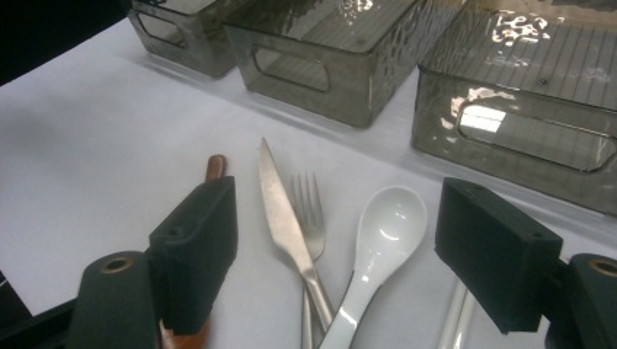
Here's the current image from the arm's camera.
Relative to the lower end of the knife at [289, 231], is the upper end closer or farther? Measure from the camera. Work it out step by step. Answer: Ends: upper [252, 142]; lower [329, 328]
Axis, lower to upper (right, down, forward): (-0.38, -0.74, 0.55)
Result: farther
